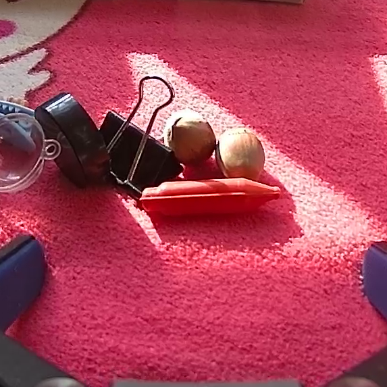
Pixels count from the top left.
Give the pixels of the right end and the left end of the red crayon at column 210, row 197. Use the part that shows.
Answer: column 280, row 192 and column 139, row 202
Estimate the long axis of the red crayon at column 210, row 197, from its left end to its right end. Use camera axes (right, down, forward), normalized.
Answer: (1.00, -0.07, 0.02)
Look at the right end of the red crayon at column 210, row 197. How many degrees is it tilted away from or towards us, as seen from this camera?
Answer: 3° away from us
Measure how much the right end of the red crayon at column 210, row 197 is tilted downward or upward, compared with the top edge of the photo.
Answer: 4° upward
